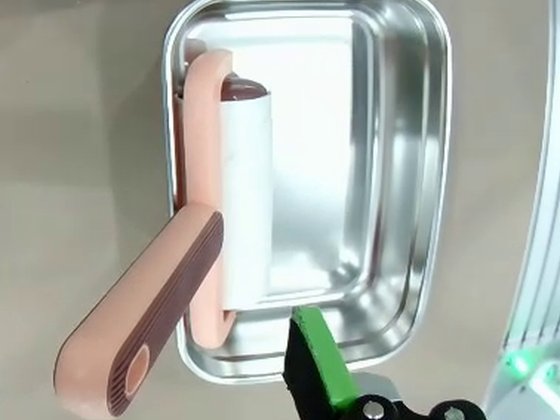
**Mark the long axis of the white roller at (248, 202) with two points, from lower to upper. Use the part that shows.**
(243, 310) and (249, 94)

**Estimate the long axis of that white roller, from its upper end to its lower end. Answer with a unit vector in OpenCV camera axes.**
[-0.05, 0.94, 0.35]

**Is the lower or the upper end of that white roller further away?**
The lower end

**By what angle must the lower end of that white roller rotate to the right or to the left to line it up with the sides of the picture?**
Turn it 2 deg to the right

